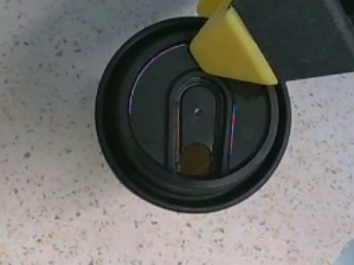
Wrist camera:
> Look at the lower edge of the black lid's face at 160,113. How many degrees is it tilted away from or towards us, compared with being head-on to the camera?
13 degrees towards
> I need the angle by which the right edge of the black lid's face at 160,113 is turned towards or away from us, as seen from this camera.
7 degrees away
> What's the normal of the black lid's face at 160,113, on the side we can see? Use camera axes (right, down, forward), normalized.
x=0.14, y=-0.19, z=-0.97
